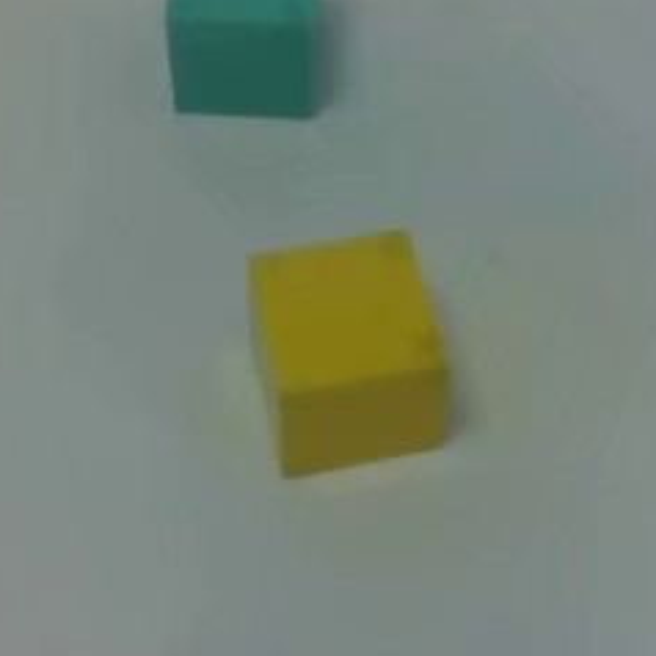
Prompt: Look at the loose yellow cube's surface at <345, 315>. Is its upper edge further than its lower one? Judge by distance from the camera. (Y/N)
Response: Y

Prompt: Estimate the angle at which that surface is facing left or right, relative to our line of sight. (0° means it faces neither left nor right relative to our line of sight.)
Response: right by 3°

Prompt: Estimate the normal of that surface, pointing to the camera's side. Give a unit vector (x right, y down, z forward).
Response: x=0.04, y=-0.58, z=-0.81

